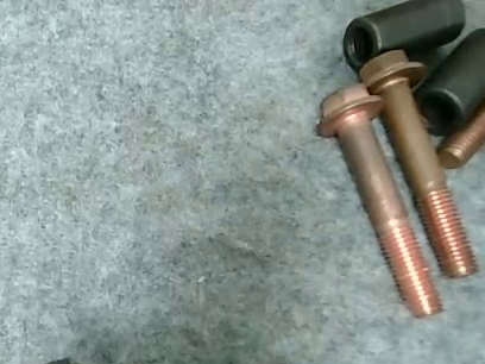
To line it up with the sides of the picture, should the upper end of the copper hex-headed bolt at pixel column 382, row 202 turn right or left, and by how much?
Turn it 22 degrees right.
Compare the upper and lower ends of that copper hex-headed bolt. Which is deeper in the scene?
Upper.
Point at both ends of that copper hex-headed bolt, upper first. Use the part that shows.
column 337, row 91 and column 428, row 315
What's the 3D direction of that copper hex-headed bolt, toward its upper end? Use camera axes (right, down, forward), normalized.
[-0.32, -0.89, 0.33]
